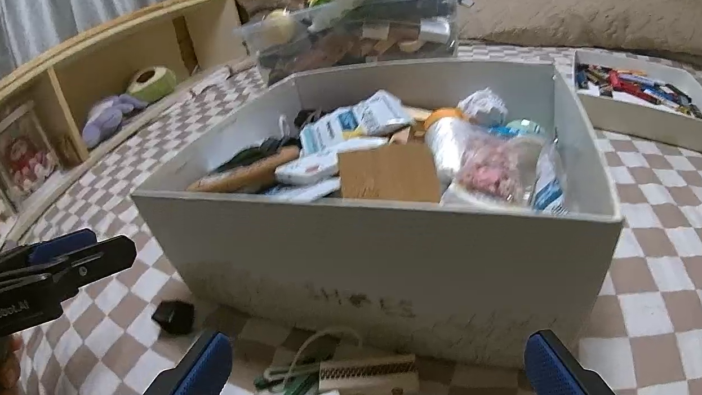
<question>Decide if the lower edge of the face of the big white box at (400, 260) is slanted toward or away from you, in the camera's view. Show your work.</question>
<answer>Normal (right, down, forward): (-0.38, 0.56, -0.74)
Result: away</answer>
